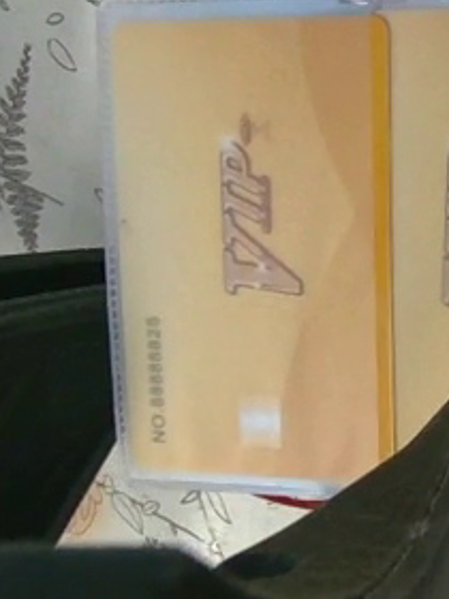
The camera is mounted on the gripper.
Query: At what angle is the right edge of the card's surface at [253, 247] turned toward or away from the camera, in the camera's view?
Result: 33 degrees toward
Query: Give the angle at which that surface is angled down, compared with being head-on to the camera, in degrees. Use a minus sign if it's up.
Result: 8
